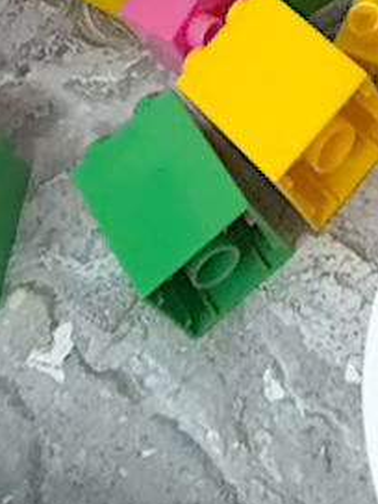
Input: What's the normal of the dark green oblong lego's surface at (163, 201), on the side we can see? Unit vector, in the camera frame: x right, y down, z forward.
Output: (-0.40, -0.32, -0.86)
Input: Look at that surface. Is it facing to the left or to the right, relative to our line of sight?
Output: Left
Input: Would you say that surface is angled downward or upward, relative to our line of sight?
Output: Up
